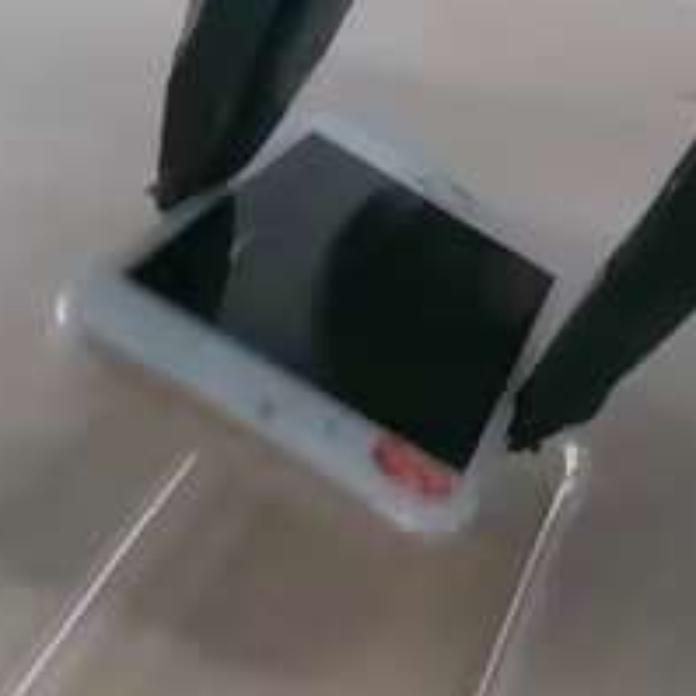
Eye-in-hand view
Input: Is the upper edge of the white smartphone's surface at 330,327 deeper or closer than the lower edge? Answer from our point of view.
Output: deeper
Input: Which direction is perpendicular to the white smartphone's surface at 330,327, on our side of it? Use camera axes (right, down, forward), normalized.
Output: x=0.35, y=-0.80, z=-0.49
